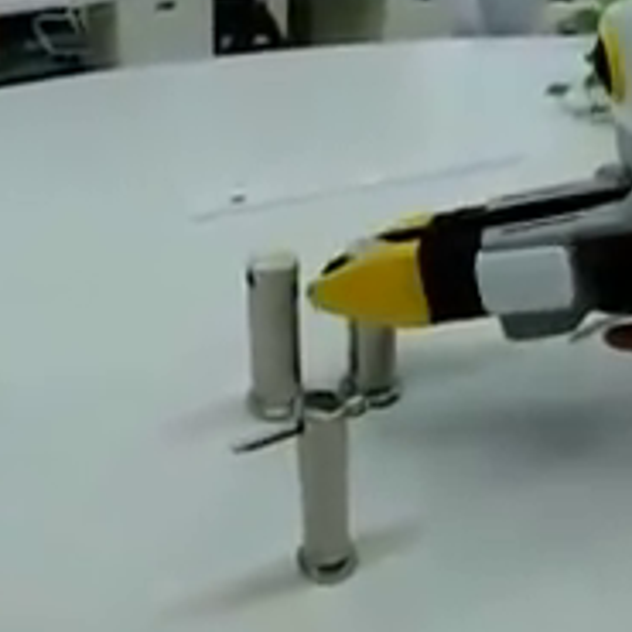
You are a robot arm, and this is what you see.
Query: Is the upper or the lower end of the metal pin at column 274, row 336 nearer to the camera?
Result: Upper
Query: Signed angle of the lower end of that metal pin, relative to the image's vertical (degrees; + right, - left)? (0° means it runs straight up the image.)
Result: 1
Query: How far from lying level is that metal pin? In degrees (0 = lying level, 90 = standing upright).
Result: 88°
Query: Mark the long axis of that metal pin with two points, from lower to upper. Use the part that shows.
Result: column 276, row 418 and column 273, row 254
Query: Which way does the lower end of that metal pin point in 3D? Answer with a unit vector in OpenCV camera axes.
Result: [-0.01, 0.88, 0.48]
